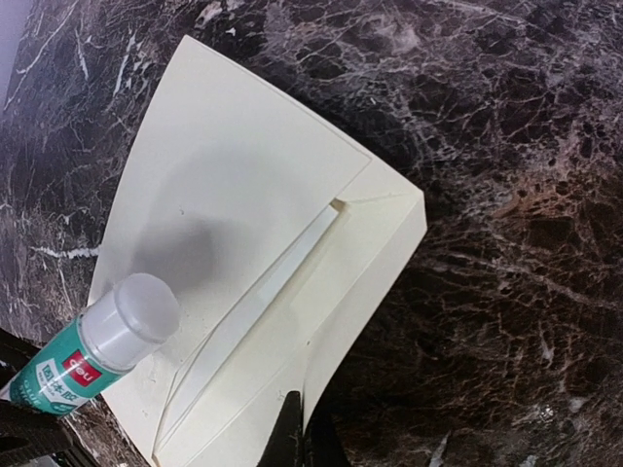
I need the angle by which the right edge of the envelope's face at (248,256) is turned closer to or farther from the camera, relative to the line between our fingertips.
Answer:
Closer by 29 degrees.
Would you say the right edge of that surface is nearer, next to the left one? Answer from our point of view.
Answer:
Yes.
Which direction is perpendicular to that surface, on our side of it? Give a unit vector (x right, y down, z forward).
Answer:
(-0.46, 0.03, -0.89)
